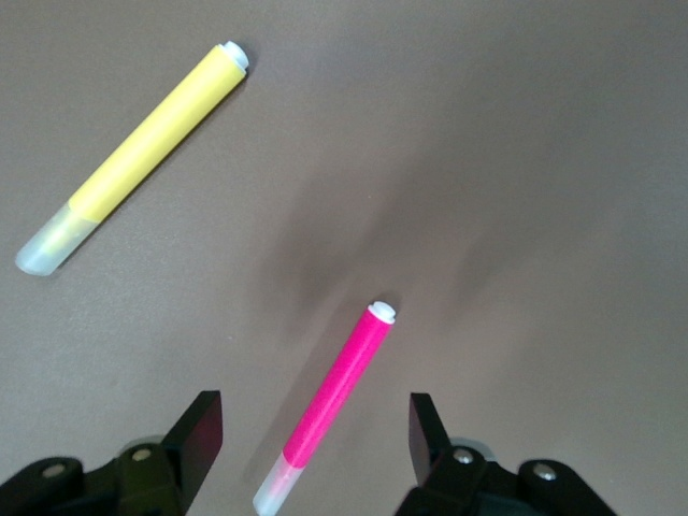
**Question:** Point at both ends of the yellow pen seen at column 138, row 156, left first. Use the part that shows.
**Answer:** column 23, row 271 and column 243, row 52

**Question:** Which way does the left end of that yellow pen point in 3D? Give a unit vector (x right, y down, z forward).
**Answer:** x=-0.75, y=0.66, z=0.11

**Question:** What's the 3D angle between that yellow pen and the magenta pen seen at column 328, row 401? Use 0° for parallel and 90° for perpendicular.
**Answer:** 20 degrees.

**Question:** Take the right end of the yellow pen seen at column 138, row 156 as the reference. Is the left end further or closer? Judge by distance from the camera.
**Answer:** Further.

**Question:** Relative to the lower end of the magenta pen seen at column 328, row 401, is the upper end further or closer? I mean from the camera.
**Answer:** Closer.

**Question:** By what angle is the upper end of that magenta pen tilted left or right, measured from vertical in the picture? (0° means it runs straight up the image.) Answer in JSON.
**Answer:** {"direction": "right", "degrees": 31}

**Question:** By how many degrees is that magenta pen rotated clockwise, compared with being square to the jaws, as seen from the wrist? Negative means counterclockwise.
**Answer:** 30

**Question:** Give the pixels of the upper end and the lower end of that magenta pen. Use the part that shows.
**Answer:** column 386, row 303 and column 259, row 515

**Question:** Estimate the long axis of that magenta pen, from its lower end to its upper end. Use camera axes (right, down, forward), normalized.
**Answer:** x=0.48, y=-0.86, z=-0.19

